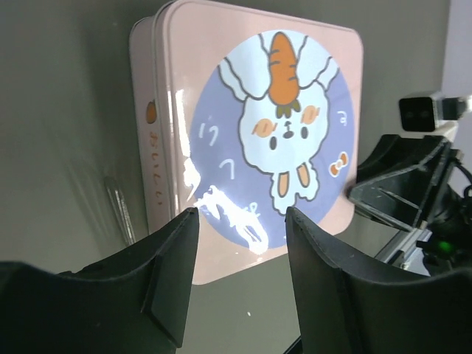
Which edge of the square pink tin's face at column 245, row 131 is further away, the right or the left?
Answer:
right
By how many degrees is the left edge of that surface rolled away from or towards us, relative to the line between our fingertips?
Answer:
36° towards
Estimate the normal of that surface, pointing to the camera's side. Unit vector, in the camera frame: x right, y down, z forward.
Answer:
[0.56, 0.22, -0.80]
